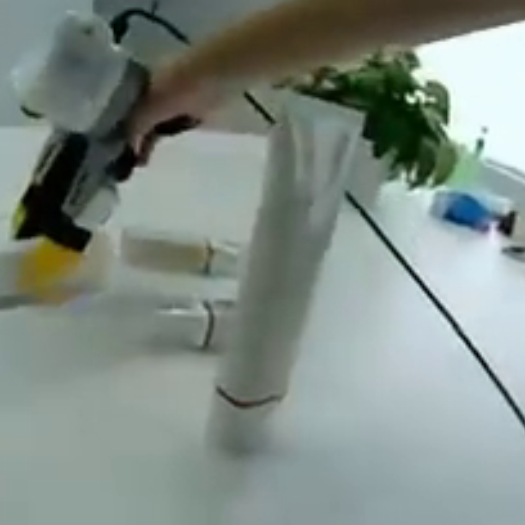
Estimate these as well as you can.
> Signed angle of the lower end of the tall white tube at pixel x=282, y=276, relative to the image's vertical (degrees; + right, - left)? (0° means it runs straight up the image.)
-14
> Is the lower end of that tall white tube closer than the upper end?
nope
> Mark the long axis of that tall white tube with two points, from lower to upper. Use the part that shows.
x=234, y=451 and x=324, y=102
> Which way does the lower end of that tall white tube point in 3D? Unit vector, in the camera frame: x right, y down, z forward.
(-0.23, 0.92, 0.31)
